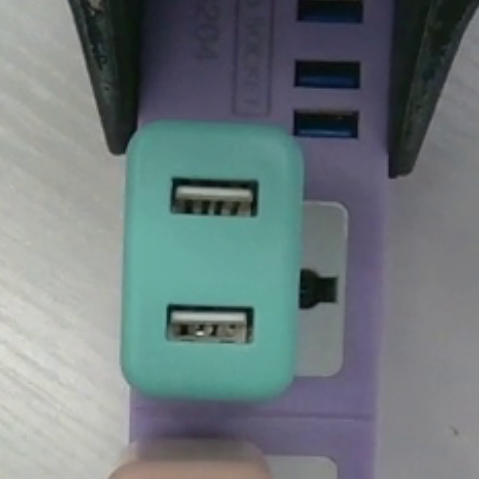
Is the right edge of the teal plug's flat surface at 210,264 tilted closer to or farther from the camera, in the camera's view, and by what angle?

1° farther

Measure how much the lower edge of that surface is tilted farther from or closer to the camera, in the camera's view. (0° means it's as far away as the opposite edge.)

6° closer

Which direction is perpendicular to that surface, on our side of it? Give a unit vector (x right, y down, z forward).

(0.04, -0.14, -0.99)

